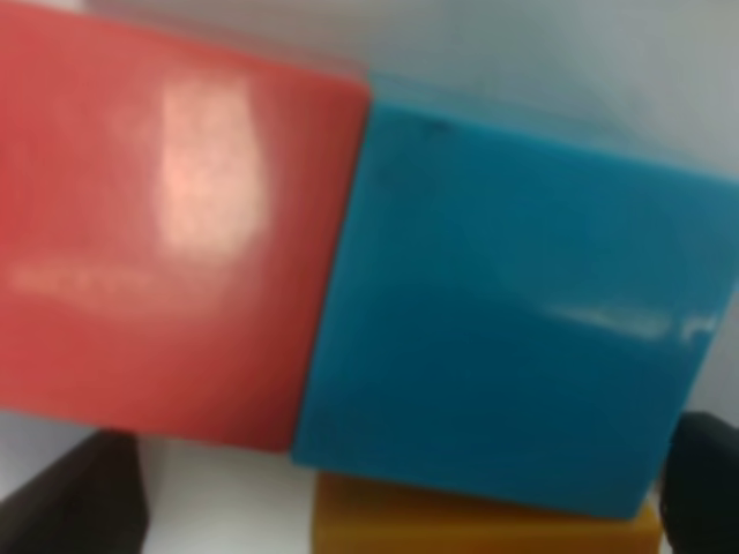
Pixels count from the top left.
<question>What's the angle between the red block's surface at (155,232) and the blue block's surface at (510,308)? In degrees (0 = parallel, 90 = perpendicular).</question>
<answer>1°</answer>
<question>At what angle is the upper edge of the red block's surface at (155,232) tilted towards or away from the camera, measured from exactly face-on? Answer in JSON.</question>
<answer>{"direction": "towards", "degrees": 15}</answer>
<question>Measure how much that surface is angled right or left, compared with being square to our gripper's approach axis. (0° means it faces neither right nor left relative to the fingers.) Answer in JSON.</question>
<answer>{"direction": "none", "degrees": 0}</answer>
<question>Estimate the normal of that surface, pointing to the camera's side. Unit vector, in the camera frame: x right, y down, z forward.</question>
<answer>x=0.03, y=0.31, z=-0.95</answer>
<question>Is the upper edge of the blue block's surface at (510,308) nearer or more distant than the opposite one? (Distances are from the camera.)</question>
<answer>nearer</answer>
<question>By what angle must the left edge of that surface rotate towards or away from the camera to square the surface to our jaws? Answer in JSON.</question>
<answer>{"turn": "towards", "degrees": 1}</answer>
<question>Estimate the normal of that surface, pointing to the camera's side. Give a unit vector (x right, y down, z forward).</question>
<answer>x=0.01, y=0.31, z=-0.95</answer>
